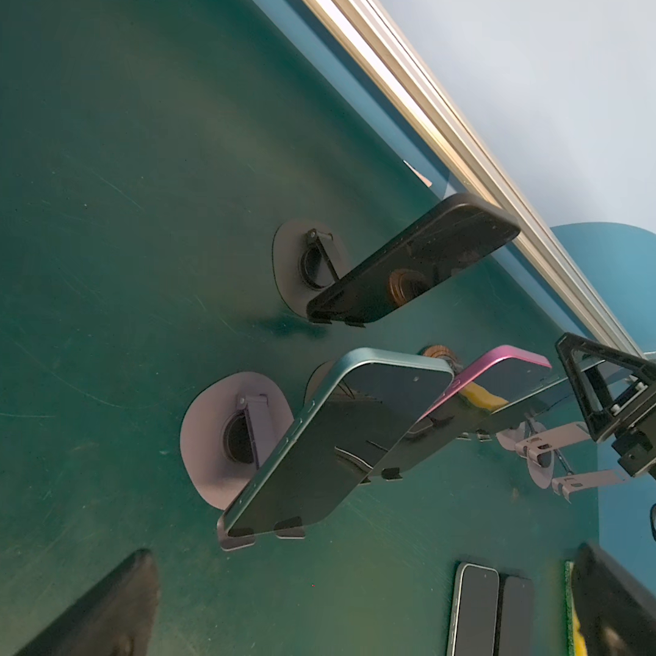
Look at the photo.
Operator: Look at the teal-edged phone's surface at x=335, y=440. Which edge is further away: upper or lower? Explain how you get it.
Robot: Normal (right, down, forward): x=0.31, y=0.70, z=-0.65
Result: lower
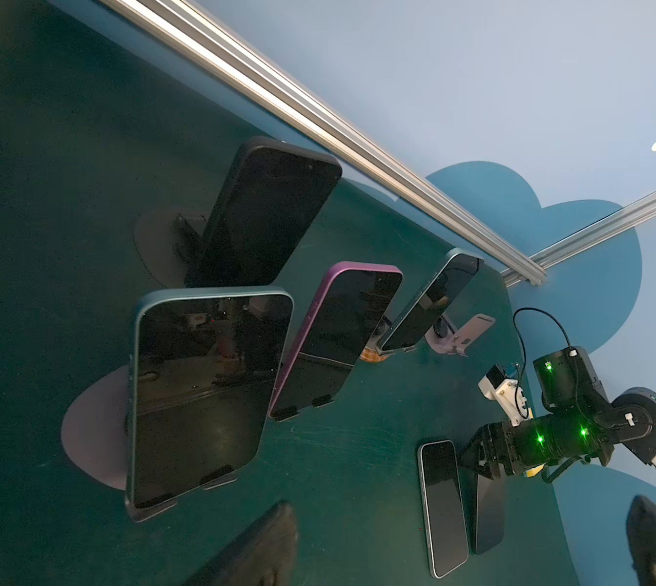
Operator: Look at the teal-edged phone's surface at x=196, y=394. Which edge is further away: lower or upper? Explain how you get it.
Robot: Normal (right, down, forward): x=0.49, y=0.53, z=-0.69
Result: lower
